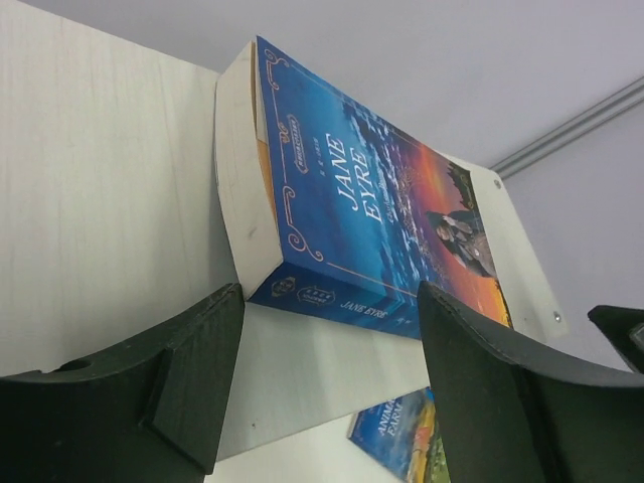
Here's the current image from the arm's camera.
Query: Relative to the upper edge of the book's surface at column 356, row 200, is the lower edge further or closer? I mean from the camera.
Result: closer
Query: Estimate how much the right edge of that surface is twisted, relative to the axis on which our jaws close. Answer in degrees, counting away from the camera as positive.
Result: 43
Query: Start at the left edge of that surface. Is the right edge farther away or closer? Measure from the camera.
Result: farther away
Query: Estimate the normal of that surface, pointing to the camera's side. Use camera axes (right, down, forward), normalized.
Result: x=0.66, y=-0.41, z=-0.63
